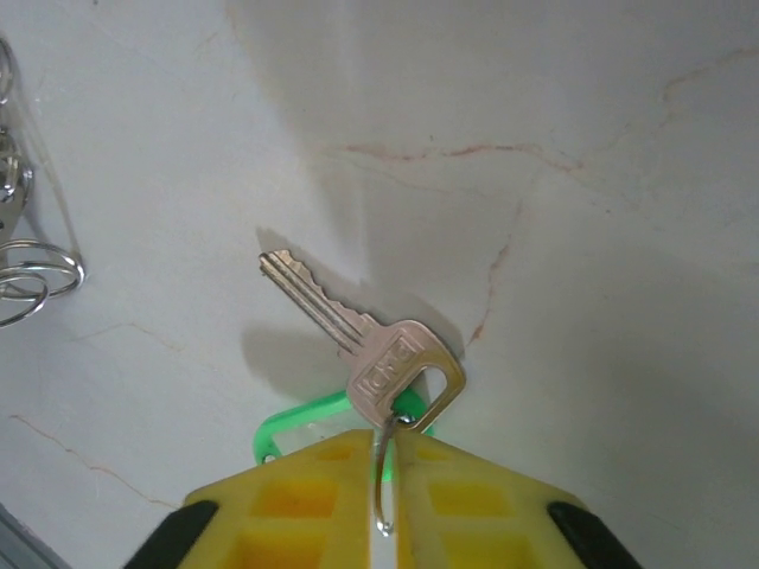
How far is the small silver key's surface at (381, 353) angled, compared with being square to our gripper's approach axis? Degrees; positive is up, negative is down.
19
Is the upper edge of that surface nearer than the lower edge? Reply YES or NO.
YES
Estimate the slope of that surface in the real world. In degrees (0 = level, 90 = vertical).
9 deg
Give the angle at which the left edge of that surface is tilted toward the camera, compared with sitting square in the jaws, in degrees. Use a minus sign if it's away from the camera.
-24
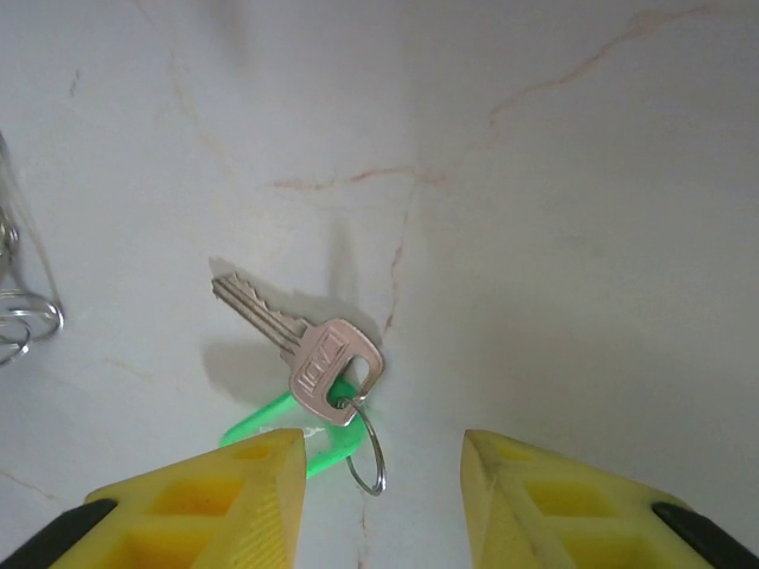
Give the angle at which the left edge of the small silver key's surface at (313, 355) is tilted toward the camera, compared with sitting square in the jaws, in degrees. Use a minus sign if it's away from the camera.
-21
